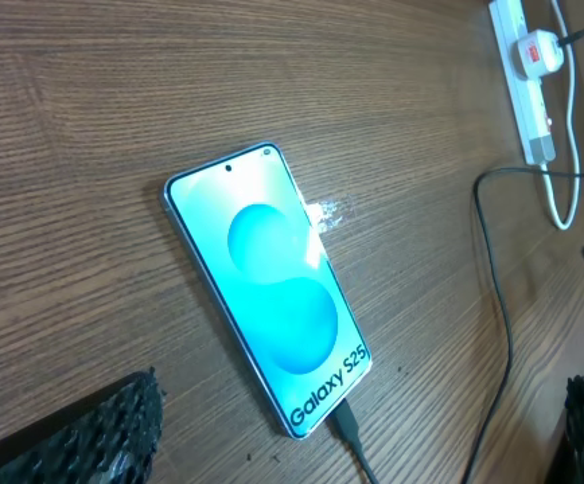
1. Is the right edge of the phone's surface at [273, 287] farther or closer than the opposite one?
Farther.
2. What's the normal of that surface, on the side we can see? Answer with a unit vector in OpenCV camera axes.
x=0.60, y=-0.13, z=-0.79
